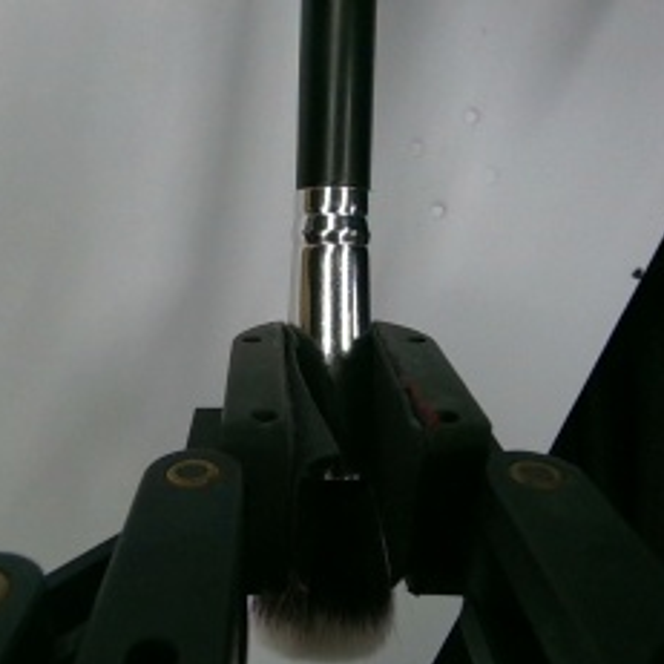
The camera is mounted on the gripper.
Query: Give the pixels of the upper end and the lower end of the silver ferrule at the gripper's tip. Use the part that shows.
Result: 328,187 and 336,375
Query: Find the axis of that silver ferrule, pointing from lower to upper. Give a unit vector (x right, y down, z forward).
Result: (-0.04, -0.98, -0.21)
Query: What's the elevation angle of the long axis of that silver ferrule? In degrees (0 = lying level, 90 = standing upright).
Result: 1°.
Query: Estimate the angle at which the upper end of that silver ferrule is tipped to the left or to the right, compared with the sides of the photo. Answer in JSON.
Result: {"direction": "left", "degrees": 2}
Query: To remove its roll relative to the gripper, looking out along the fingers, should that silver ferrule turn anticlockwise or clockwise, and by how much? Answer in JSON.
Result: {"turn": "clockwise", "degrees": 4}
